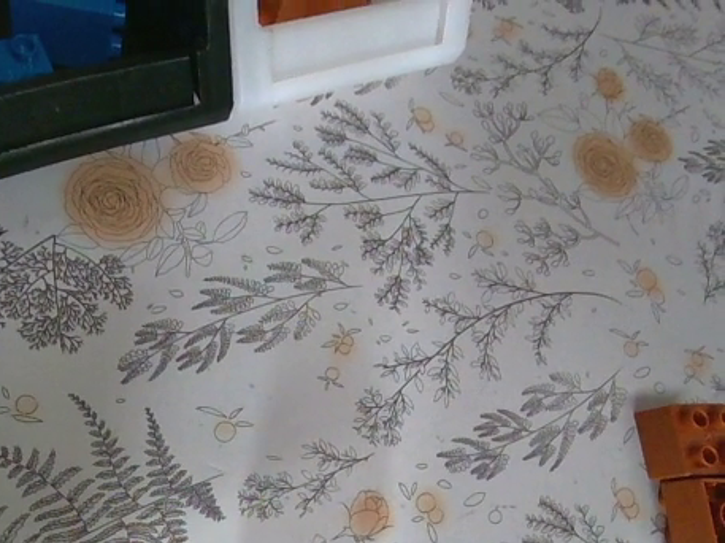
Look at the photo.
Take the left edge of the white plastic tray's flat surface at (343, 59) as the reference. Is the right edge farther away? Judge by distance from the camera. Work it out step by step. Normal (right, down, forward): (0.66, 0.30, -0.69)
Result: Yes.
